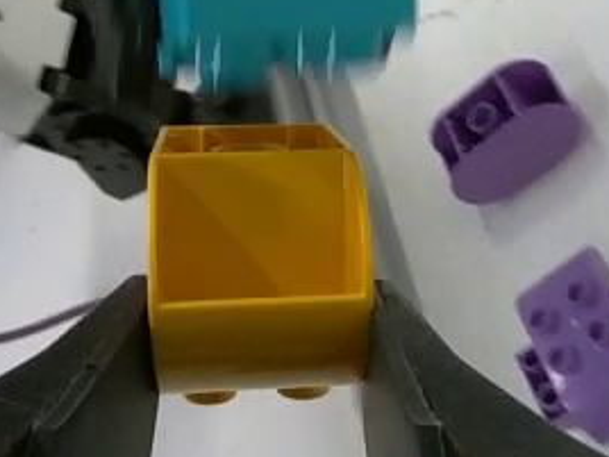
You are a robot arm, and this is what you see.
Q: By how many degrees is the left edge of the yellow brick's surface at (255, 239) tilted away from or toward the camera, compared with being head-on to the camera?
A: 4° toward.
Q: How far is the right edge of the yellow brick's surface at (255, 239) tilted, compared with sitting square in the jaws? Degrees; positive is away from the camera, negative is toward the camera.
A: 7
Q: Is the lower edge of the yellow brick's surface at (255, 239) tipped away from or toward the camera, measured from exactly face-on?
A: Toward.
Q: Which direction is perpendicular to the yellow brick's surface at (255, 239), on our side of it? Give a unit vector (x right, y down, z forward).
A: [0.12, -0.17, -0.98]
